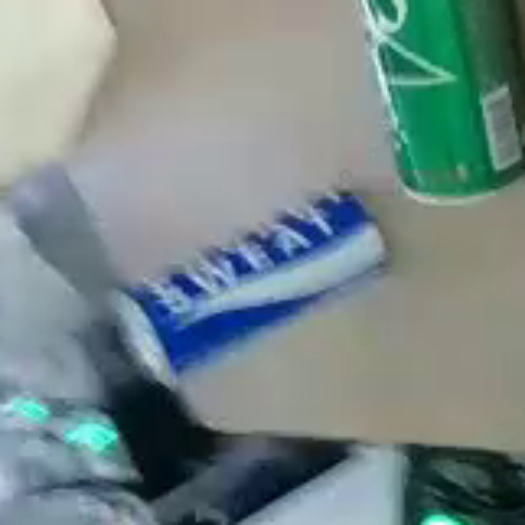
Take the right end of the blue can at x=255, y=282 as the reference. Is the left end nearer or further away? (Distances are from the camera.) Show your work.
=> Ends: left x=135, y=341; right x=376, y=225
Axis, right to left (right, down, forward): [-0.87, 0.41, -0.26]
Result: nearer
